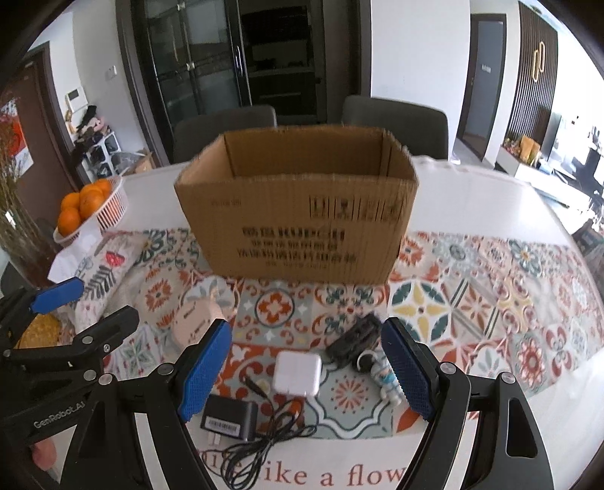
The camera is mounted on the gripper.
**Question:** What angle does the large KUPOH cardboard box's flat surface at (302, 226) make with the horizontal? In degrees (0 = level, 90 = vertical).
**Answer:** 90°.

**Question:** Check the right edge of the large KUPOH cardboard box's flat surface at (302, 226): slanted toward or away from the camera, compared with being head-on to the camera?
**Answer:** Toward.

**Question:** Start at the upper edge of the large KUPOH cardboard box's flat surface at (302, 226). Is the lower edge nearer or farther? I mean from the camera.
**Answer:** Farther.

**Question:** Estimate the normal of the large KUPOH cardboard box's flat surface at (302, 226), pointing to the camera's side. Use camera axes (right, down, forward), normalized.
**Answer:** [-0.11, 0.73, -0.67]

